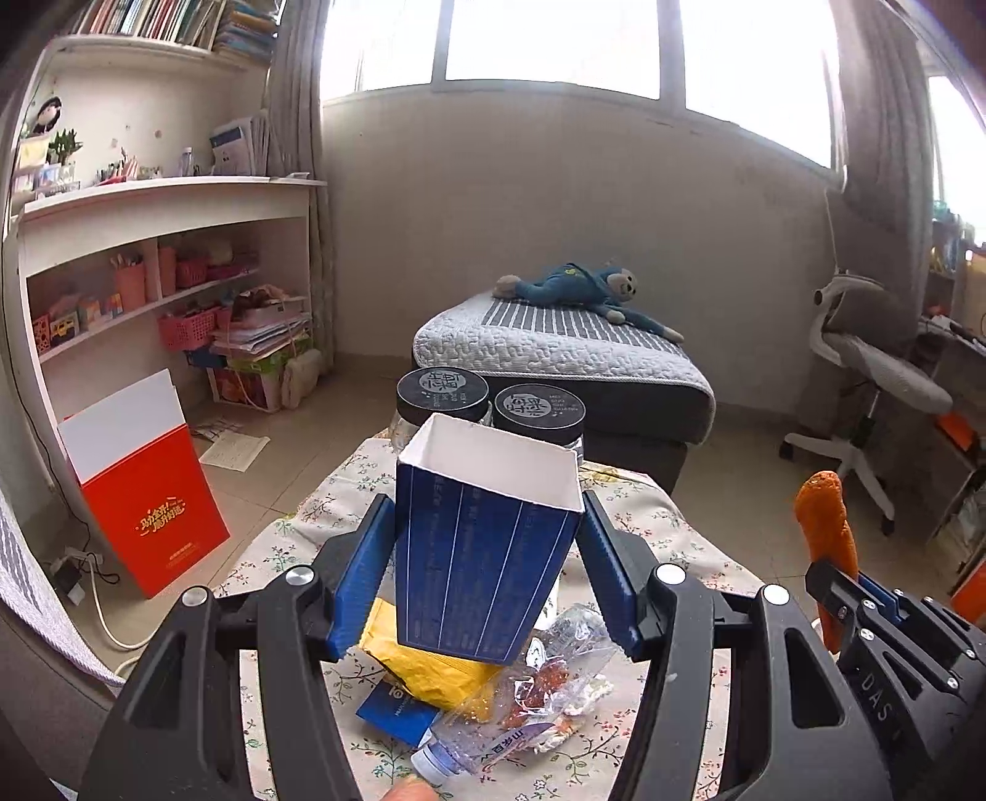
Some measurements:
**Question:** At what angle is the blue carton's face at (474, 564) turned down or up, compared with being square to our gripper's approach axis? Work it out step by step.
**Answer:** Normal (right, down, forward): x=-0.06, y=0.41, z=-0.91
Fingers: x=-0.03, y=-0.24, z=0.97
Result: down by 10 degrees

